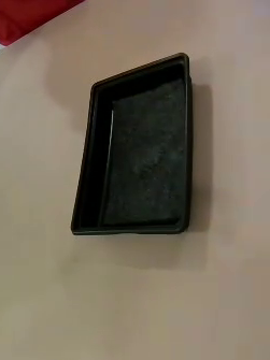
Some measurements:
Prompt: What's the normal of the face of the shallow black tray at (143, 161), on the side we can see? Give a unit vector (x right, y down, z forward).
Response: x=-0.56, y=-0.39, z=-0.73

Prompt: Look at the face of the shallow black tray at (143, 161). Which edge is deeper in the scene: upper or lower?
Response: Upper.

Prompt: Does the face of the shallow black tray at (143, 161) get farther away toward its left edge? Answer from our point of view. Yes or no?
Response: Yes.

